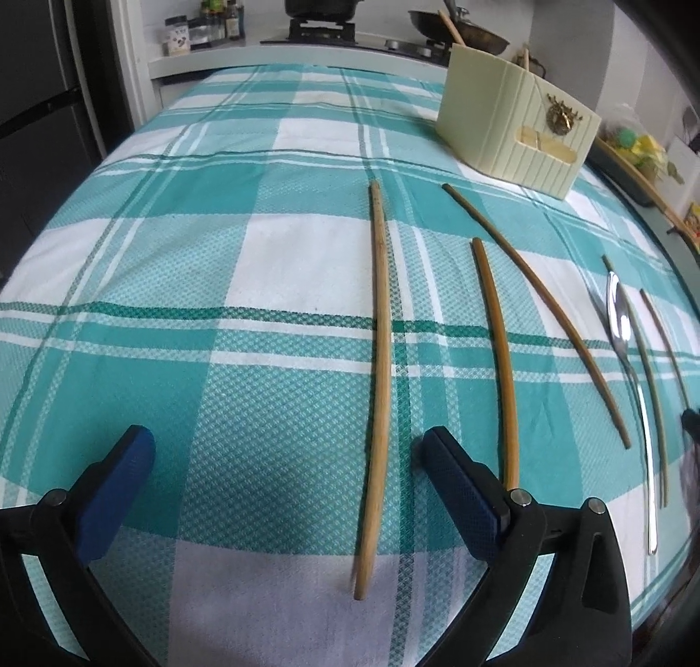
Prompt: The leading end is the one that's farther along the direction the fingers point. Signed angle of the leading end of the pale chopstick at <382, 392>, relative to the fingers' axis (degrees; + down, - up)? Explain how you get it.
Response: Ends: upper <374, 180>; lower <359, 600>
Axis, lower to upper (right, down, forward): (0.06, -0.82, 0.57)
Fingers: (-0.20, -0.25, 0.95)
Result: -42

